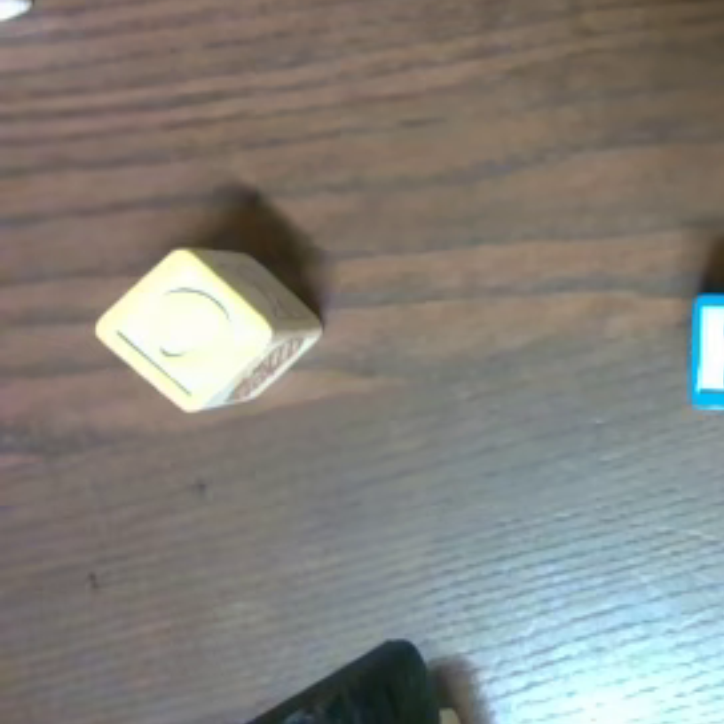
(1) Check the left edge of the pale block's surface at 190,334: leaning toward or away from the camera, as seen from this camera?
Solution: away
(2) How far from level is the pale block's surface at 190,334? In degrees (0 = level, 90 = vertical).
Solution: 2°
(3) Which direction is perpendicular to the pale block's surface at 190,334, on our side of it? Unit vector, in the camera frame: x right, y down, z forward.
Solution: x=-0.35, y=0.10, z=-0.93
